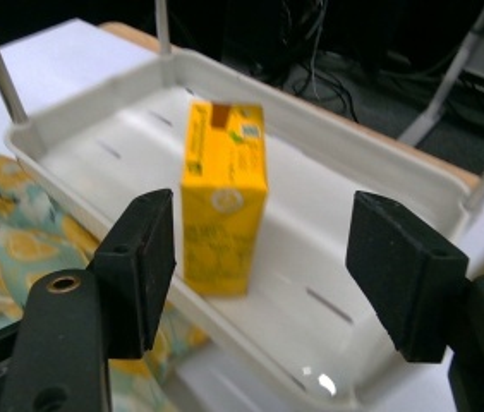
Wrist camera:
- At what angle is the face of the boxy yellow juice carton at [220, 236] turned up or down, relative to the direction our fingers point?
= down by 29°
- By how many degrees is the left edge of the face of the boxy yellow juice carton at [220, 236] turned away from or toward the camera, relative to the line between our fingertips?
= 0°
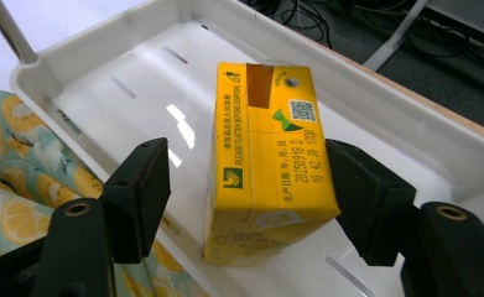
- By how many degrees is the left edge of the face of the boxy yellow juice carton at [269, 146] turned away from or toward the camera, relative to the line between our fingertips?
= toward by 4°
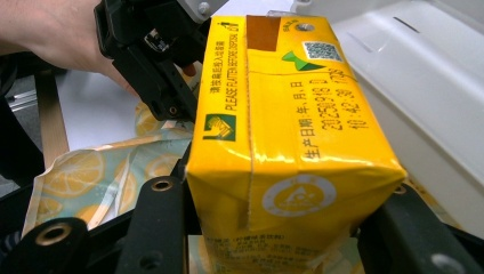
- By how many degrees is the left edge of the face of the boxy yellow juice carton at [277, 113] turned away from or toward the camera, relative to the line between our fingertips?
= away by 1°
